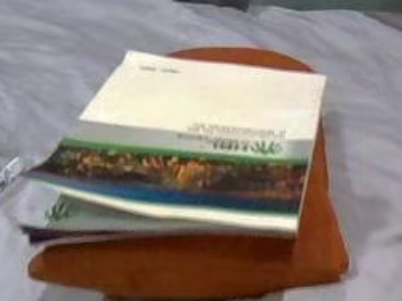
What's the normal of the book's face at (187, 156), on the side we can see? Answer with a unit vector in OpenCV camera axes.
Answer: (-0.06, -0.89, -0.44)
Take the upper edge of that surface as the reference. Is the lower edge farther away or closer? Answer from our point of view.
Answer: closer
